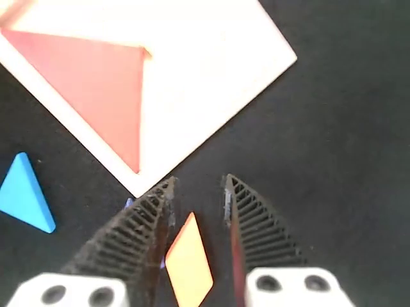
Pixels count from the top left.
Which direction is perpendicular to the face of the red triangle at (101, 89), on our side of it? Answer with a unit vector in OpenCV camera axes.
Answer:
(0.12, 0.19, -0.97)
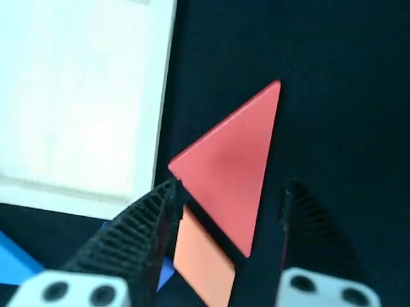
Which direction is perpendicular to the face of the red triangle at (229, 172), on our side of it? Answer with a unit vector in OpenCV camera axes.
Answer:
(-0.01, 0.30, -0.95)
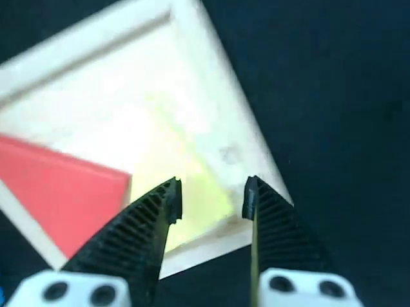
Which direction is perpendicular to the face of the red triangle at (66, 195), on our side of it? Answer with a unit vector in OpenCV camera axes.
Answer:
(0.07, 0.36, -0.93)
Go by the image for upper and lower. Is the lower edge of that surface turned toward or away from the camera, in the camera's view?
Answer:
away
